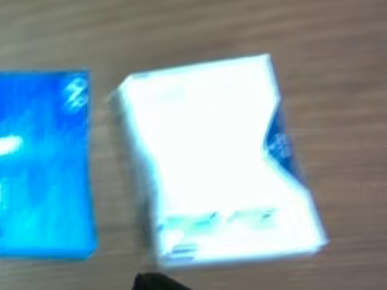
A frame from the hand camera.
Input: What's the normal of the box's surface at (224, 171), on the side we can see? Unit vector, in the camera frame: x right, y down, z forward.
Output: (0.39, -0.18, -0.90)
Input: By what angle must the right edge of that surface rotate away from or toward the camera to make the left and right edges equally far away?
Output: turn it toward the camera by 26°
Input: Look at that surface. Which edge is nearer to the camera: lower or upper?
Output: the lower edge
